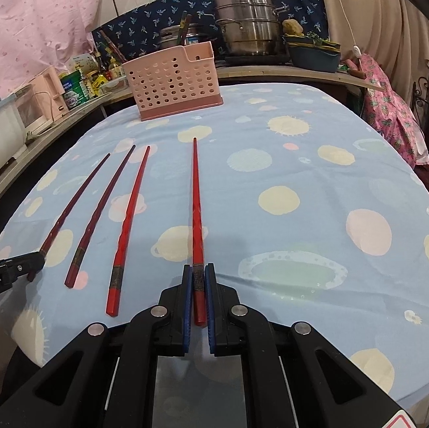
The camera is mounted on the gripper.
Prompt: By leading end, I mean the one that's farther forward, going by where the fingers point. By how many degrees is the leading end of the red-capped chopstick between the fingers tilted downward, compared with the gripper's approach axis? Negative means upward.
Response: -30

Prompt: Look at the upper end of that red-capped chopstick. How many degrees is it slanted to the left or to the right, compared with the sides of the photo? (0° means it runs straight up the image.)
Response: 2° left

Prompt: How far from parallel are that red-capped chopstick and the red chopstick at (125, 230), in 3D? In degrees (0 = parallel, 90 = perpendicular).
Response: 3°

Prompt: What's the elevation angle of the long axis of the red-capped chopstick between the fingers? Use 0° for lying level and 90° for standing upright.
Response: 3°

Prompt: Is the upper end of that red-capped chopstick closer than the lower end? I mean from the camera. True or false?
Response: false

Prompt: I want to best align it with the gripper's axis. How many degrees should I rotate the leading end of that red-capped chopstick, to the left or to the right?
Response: turn it 2° right

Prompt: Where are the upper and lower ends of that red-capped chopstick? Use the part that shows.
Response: (194, 137) and (200, 326)

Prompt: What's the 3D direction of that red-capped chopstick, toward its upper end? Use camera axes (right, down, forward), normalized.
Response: (-0.08, -0.68, 0.73)

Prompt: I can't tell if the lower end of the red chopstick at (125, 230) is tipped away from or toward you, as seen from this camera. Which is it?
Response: toward

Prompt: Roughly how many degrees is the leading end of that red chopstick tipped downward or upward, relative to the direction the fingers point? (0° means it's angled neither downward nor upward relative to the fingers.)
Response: 31° up

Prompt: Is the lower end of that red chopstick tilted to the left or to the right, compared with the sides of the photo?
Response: left

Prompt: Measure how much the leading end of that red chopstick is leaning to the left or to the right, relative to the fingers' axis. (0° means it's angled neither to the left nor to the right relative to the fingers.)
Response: 5° left

